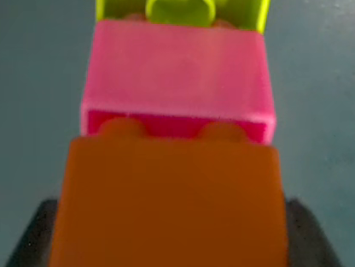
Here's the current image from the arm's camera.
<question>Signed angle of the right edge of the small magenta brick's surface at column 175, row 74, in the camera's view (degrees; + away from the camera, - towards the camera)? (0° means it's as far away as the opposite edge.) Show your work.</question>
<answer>Normal (right, down, forward): (0.04, -0.45, -0.89)
Result: 3</answer>
